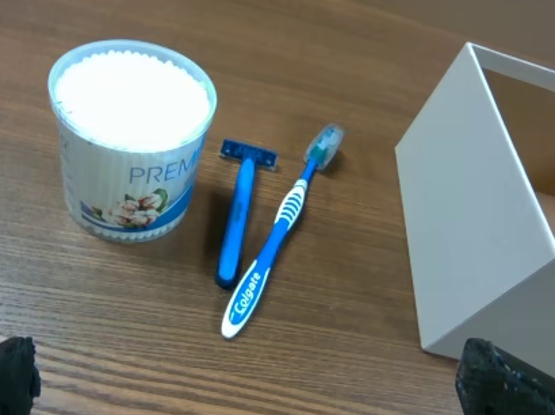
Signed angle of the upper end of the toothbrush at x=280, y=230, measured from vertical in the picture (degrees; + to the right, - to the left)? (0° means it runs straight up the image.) 27
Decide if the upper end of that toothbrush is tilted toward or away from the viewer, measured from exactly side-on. away
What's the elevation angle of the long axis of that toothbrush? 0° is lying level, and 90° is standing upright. 1°
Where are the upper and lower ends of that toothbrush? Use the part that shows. x=333, y=124 and x=226, y=338
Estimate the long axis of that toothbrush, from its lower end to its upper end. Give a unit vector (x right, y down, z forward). (0.35, -0.65, 0.68)
